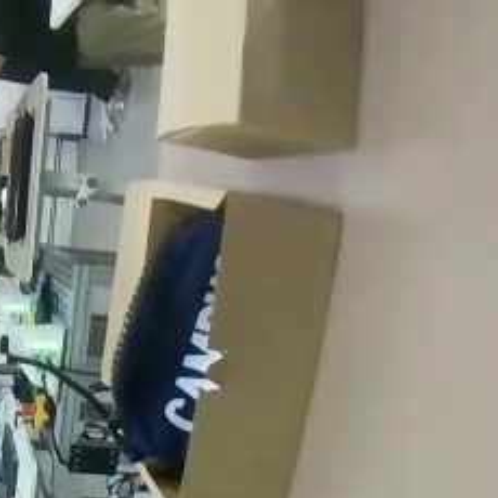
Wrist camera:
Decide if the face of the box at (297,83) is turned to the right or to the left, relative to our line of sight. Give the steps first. Normal (right, down, forward): (0.37, 0.11, -0.92)
Result: to the right
